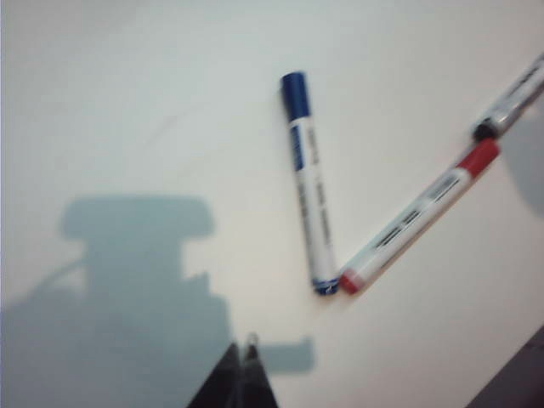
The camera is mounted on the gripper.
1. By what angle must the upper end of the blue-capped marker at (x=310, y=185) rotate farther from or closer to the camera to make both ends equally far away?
turn it 6° closer to the camera
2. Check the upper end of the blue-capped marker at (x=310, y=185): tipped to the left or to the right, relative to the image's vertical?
left
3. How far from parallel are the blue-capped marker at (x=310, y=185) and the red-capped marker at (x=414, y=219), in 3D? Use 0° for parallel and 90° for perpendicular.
58°
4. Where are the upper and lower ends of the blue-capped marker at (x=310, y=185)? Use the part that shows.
(x=292, y=72) and (x=327, y=294)
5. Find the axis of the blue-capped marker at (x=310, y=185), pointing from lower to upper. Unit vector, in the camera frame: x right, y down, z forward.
x=-0.15, y=-0.99, z=0.06
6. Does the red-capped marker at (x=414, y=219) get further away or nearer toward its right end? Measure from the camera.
further away
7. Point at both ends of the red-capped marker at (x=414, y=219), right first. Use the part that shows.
(x=495, y=142) and (x=342, y=287)
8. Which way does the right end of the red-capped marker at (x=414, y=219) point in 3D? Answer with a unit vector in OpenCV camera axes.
x=0.75, y=-0.63, z=0.19
